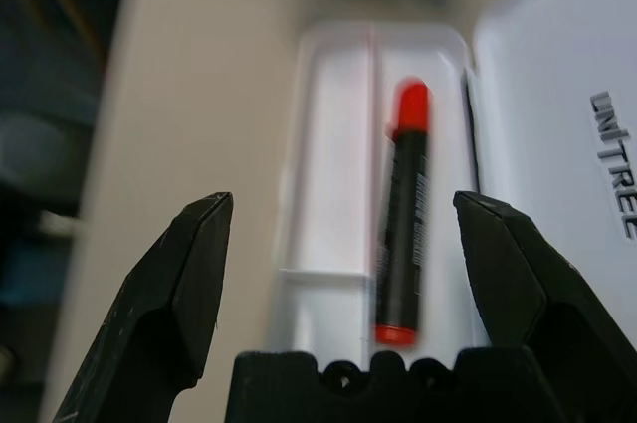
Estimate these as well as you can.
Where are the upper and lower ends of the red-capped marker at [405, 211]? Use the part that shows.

[415, 81] and [394, 346]

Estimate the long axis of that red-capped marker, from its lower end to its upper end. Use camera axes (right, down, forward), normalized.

x=0.16, y=-0.92, z=0.36

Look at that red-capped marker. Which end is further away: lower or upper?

Upper.

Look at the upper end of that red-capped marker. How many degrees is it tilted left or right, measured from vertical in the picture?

4° right.

